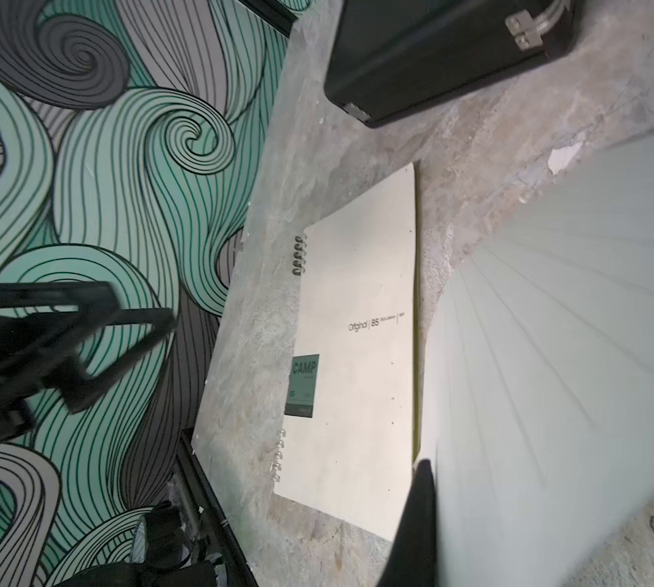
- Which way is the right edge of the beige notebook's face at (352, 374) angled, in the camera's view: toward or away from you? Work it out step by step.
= Normal (right, down, forward): [-0.84, -0.19, -0.50]
Result: Toward.
